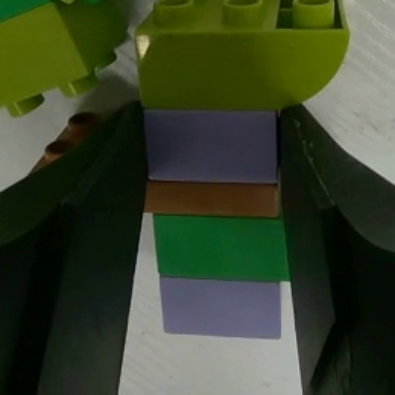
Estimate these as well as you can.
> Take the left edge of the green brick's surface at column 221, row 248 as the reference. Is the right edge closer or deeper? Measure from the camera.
closer
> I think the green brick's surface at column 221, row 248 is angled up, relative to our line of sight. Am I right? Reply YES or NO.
NO
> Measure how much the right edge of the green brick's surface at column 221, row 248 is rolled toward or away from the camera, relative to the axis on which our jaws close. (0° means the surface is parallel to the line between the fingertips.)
5 degrees toward the camera
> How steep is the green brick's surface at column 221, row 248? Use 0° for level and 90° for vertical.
1 degree
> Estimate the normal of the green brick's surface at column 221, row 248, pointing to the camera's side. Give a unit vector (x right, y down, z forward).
(-0.15, 0.57, -0.81)
